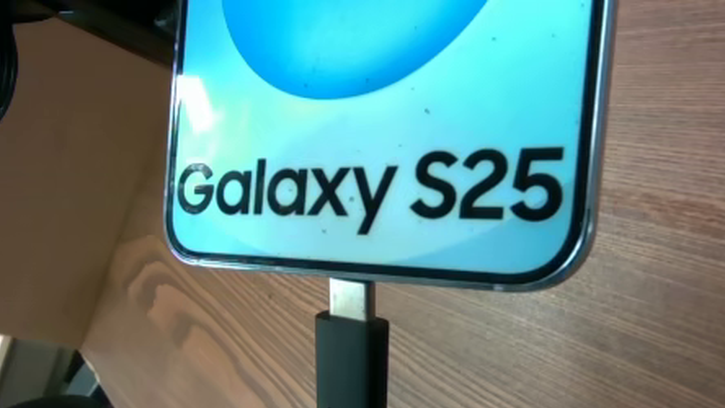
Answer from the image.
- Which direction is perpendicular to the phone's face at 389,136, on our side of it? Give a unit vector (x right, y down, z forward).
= x=-0.45, y=-0.15, z=-0.88
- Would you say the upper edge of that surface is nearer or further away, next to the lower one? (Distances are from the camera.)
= further away
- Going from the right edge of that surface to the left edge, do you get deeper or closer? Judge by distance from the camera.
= deeper
